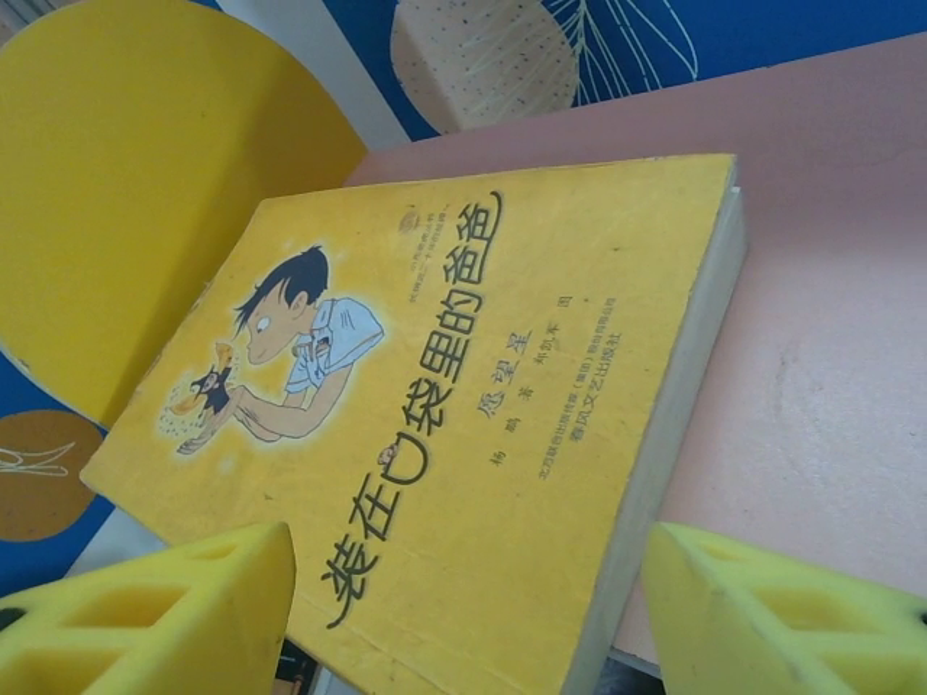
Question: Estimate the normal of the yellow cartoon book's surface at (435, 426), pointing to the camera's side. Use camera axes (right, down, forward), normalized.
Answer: x=-0.50, y=-0.52, z=-0.69

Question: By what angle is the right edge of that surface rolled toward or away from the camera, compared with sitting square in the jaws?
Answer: Toward by 30 deg

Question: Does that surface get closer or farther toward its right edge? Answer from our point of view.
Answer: Closer

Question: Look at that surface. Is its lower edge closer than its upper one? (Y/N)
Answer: Y

